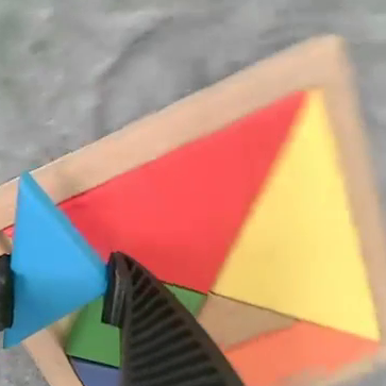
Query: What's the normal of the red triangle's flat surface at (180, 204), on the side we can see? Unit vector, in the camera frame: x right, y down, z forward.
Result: x=0.38, y=0.34, z=-0.86
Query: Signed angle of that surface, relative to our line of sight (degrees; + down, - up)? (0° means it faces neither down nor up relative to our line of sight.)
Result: 23
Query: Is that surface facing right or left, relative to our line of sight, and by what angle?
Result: 22° right
